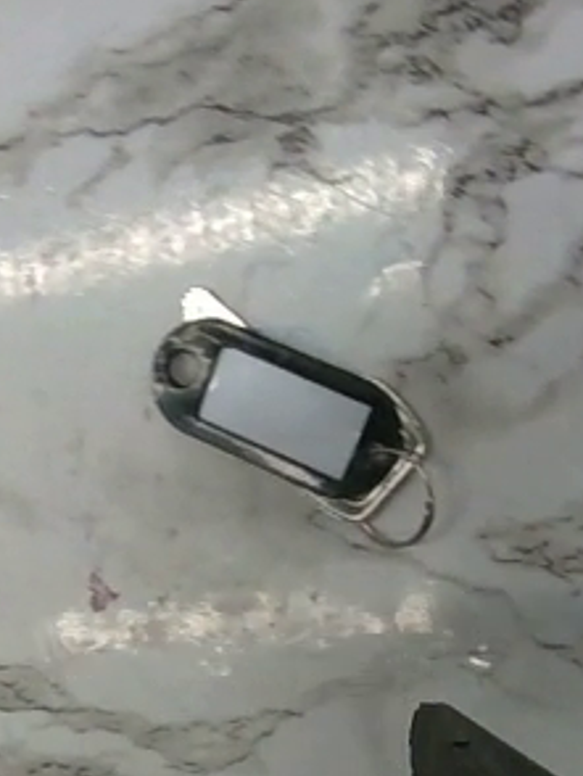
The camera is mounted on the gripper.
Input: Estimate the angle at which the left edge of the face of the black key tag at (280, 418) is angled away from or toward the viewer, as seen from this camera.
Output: Away from the viewer by 20 deg.
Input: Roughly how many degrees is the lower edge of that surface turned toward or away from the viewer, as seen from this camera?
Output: Away from the viewer by 6 deg.
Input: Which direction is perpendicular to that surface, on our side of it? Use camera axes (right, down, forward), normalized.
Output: (-0.33, 0.08, -0.94)
